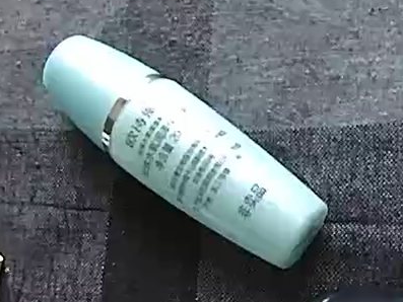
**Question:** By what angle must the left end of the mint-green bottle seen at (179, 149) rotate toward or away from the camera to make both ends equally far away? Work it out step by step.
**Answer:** Ends: left (51, 52); right (311, 243)
Axis, right to left (right, down, forward): (-0.76, -0.54, 0.37)
Result: turn it toward the camera by 25°

